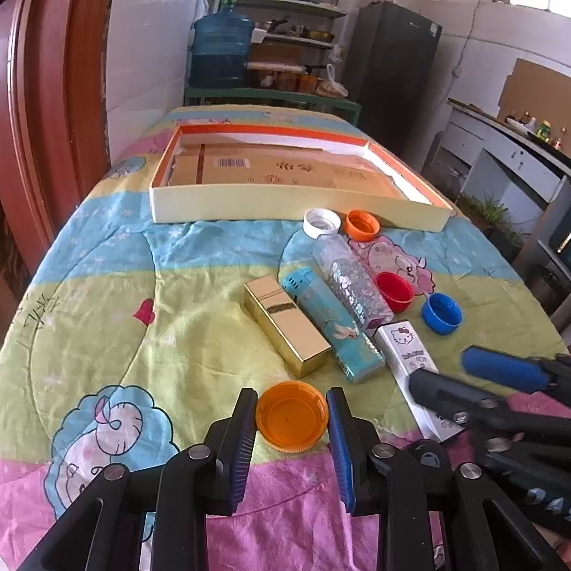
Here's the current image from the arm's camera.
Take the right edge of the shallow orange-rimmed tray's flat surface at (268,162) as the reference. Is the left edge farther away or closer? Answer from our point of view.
Closer
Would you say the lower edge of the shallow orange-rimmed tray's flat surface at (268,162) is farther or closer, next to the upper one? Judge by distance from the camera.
Closer
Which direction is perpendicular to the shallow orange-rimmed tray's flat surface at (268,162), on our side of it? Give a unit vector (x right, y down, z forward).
x=0.15, y=-0.74, z=-0.66
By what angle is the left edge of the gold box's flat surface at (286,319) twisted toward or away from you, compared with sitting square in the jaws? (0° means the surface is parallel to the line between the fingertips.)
Toward me by 6 degrees
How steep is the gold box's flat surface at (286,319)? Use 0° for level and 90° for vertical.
3 degrees
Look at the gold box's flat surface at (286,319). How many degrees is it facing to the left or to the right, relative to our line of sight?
To the right by 8 degrees
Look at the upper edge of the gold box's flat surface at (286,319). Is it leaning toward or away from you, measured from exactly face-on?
Away from me
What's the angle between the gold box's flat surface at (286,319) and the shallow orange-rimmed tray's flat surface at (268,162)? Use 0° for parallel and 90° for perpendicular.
4 degrees
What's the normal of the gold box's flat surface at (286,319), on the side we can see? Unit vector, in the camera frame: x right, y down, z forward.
x=0.10, y=-0.70, z=-0.70
